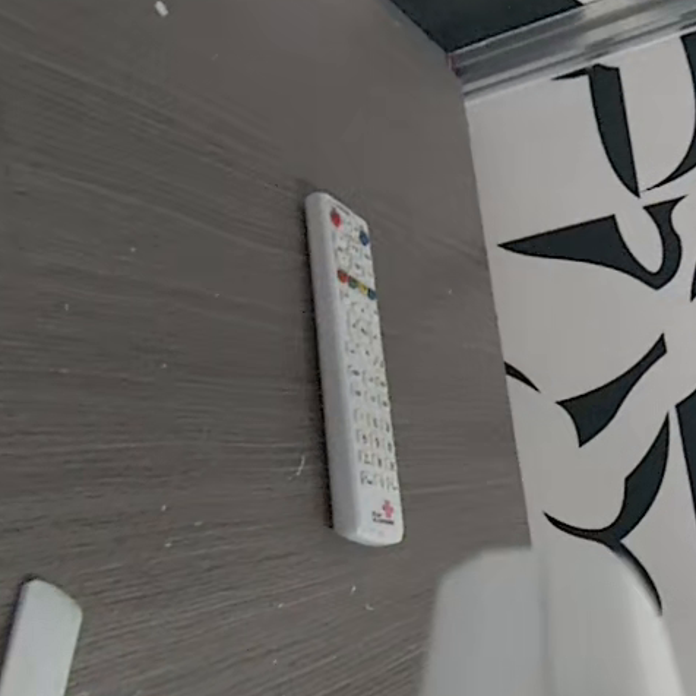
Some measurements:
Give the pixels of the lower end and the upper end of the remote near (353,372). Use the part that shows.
(368,547) and (337,190)
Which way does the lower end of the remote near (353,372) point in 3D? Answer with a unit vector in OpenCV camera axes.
[0.08, 0.94, -0.34]
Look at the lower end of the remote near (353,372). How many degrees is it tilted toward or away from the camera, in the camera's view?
19° toward the camera
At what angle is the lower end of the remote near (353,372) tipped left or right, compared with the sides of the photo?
5° right
